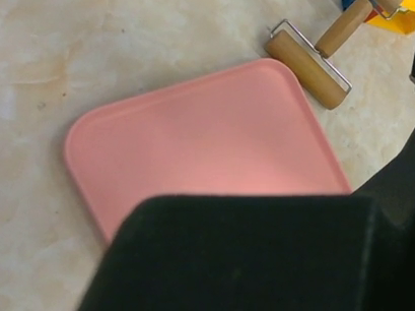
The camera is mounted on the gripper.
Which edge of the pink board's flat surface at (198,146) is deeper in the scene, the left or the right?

Right.

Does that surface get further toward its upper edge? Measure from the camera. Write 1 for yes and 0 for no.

1

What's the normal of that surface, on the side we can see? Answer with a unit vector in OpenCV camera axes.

(0.42, -0.23, -0.88)

